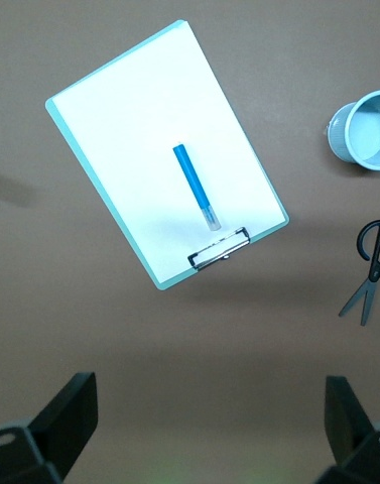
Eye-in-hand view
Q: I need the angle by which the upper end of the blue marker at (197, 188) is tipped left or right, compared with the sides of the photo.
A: 25° left
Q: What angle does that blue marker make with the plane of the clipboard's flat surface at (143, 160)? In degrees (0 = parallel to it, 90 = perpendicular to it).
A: 6°
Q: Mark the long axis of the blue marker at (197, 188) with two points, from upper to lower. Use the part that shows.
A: (177, 145) and (216, 230)
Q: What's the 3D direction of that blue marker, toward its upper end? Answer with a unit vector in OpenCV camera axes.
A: [-0.43, -0.87, -0.25]
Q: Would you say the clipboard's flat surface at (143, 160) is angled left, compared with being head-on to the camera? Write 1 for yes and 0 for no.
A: 1
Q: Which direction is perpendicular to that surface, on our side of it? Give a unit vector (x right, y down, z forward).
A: [-0.13, 0.21, -0.97]
